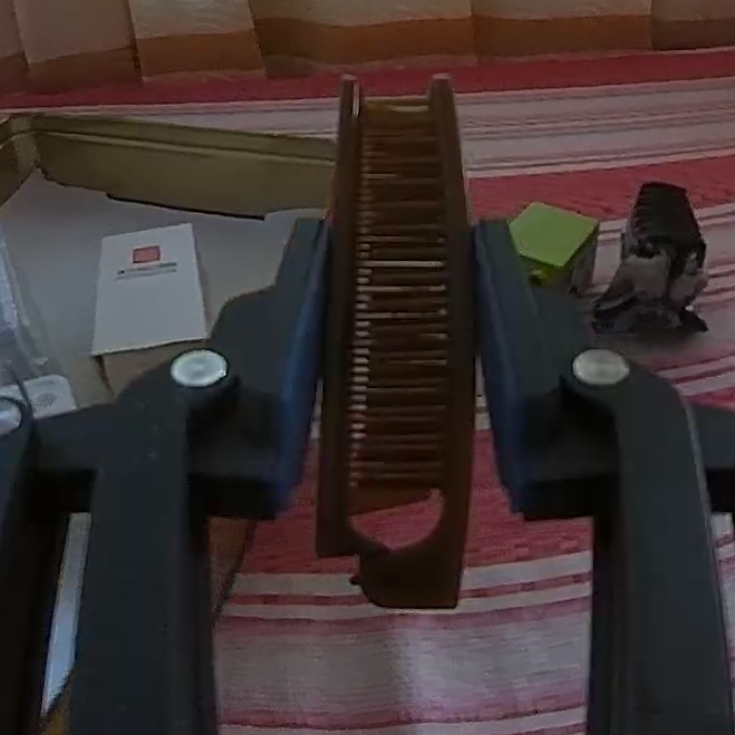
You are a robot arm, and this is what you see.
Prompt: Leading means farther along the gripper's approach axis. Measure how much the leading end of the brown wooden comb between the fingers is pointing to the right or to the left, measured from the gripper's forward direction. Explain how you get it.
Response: Ends: upper column 400, row 76; lower column 399, row 608
Axis, lower to upper (right, down, forward): [0.02, -0.96, 0.27]
Fingers: [0.03, -0.65, 0.76]
Result: 0 degrees

